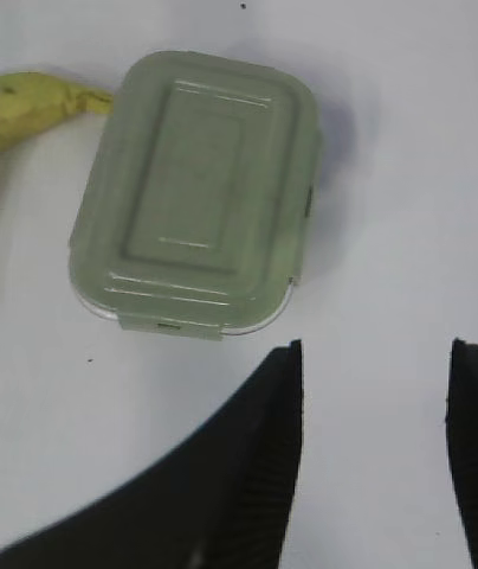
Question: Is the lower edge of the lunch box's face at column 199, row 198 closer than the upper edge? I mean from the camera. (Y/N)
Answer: Y

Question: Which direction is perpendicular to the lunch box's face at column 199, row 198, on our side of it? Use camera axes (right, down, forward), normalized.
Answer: (-0.06, -0.25, -0.97)

